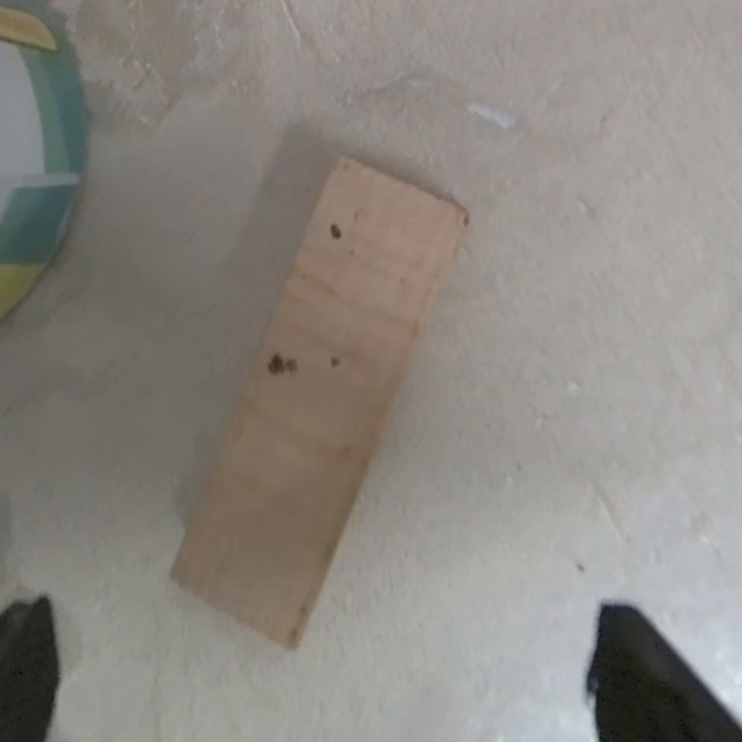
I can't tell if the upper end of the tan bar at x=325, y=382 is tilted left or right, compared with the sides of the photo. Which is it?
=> right
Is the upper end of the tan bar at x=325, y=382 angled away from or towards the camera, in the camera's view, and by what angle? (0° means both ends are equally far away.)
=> 16 degrees towards
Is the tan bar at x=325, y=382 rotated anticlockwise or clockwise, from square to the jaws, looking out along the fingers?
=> clockwise
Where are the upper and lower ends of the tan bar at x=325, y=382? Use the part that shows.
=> x=409, y=179 and x=227, y=616
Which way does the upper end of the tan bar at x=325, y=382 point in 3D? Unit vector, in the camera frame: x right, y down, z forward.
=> x=0.41, y=-0.88, z=-0.22
